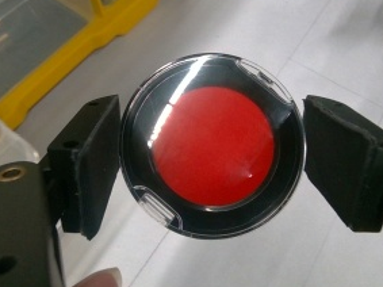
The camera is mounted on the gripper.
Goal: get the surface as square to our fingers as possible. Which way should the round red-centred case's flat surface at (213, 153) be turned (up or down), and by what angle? Turn it 26 degrees down.
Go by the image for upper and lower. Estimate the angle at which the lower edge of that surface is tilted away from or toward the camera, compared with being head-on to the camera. 6 degrees toward.
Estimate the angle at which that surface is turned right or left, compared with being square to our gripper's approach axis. 2 degrees right.
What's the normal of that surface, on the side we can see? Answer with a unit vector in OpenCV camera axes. x=0.02, y=-0.14, z=-0.99
